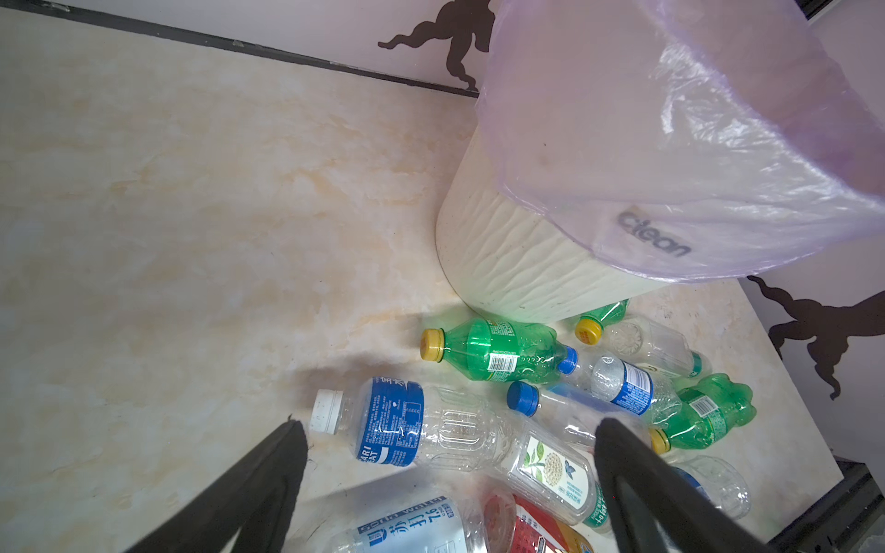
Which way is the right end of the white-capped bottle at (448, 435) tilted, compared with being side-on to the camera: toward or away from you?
away
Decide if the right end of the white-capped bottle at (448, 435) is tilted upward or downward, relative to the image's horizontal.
down
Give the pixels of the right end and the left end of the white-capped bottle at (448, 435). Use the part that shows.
(596, 477) and (315, 397)
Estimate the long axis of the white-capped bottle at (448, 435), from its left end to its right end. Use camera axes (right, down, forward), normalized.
x=0.93, y=0.33, z=0.17
